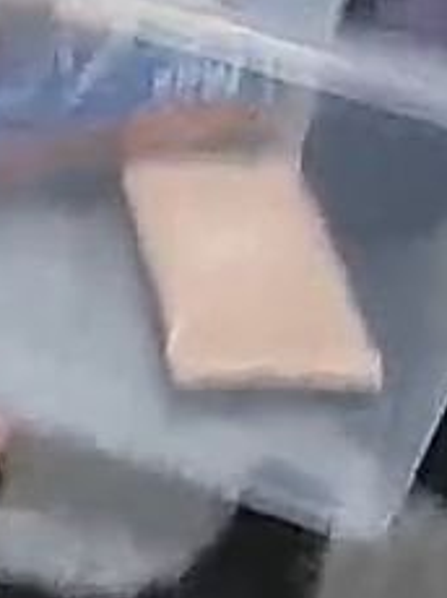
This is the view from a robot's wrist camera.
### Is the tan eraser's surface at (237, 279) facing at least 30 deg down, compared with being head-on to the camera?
yes

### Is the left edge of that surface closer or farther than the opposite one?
farther

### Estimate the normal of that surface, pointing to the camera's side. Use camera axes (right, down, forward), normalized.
(-0.21, 0.67, -0.71)

